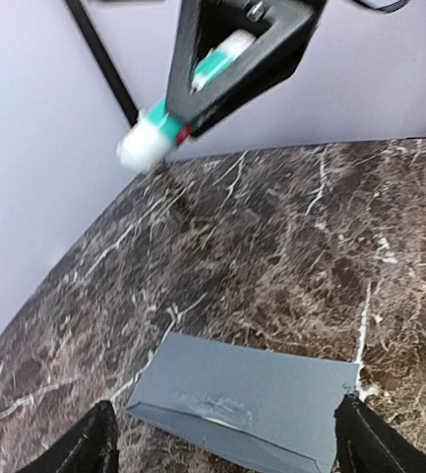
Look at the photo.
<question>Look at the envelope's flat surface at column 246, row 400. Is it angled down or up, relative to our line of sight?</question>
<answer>Up.</answer>
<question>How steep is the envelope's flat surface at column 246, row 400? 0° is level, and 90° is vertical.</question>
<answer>0°.</answer>
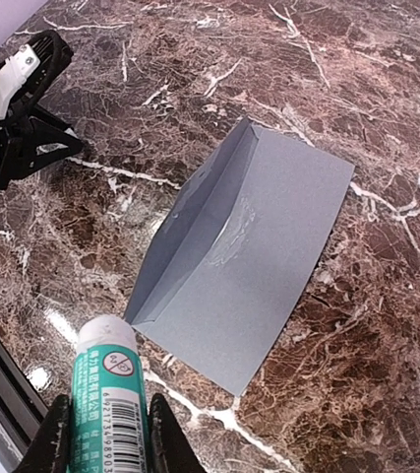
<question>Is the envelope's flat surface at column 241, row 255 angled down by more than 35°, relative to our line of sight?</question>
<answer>No.</answer>
